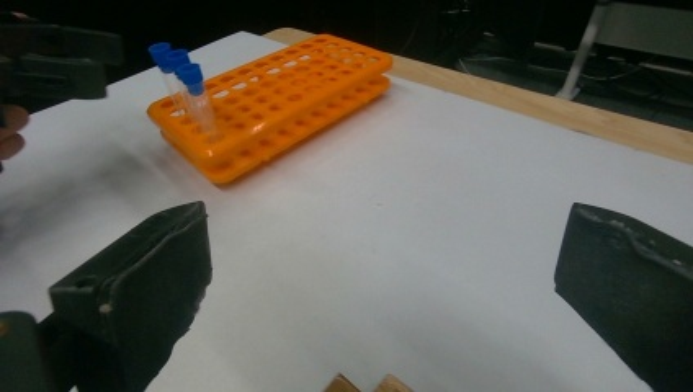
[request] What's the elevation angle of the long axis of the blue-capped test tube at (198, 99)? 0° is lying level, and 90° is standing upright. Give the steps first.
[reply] Ends: lower (208, 133); upper (187, 63)
Axis, upper to lower (right, down, forward): (-0.06, 0.64, 0.76)
Up: (-0.06, -0.71, -0.70)
Result: 81 degrees
